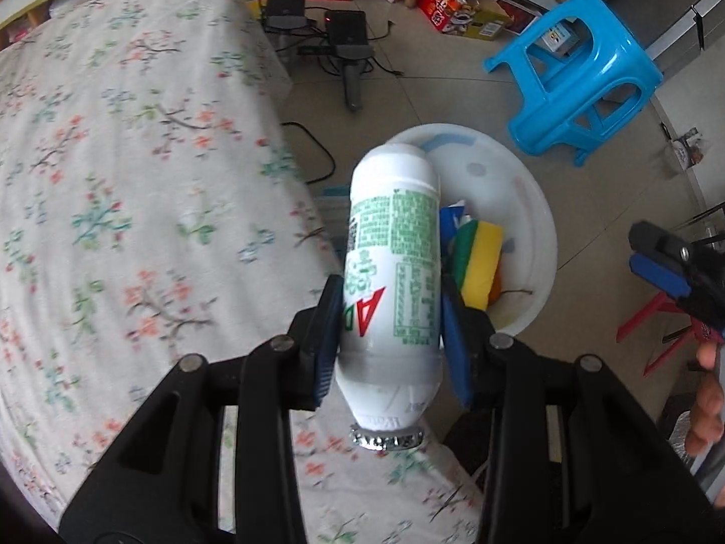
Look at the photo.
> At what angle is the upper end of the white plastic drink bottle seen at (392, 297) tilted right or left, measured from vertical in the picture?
Right by 1°
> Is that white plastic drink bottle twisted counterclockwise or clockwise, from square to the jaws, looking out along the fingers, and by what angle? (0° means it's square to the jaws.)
Clockwise by 2°
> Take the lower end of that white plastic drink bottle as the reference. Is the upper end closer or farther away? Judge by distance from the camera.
Farther away
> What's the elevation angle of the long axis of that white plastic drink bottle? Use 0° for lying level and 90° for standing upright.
1°
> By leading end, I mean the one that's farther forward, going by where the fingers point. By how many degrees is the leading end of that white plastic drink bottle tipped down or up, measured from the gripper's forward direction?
Up by 49°
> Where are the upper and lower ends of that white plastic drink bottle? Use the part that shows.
(396, 143) and (388, 449)
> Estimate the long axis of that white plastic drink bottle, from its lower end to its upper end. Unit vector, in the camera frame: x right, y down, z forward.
[0.06, -0.97, 0.23]
